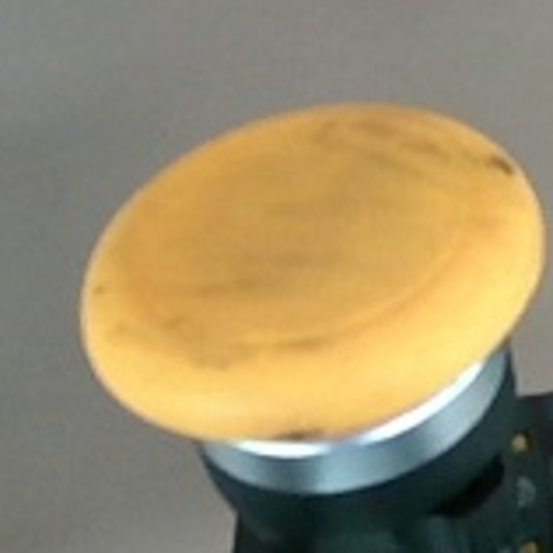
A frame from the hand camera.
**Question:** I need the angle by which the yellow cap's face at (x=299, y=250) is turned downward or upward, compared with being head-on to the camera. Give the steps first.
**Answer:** Normal (right, down, forward): x=-0.24, y=-0.68, z=-0.69
Result: Upward by 46 degrees.

